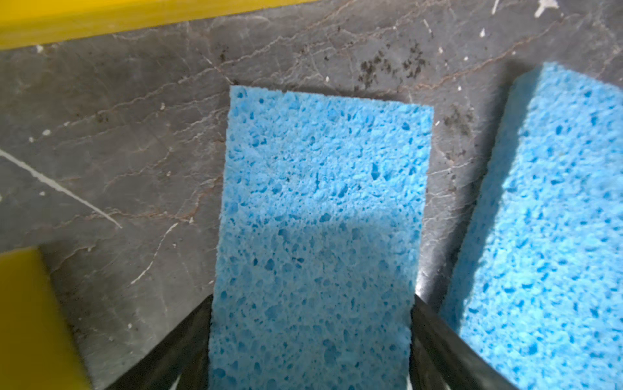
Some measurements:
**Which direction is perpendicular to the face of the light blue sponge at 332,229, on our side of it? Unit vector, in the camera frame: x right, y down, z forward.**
(0.01, 0.01, -1.00)

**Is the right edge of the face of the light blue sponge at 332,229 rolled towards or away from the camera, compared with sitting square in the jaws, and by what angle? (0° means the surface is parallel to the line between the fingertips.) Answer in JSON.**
{"direction": "none", "degrees": 0}

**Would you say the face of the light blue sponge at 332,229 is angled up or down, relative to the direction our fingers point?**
Up.

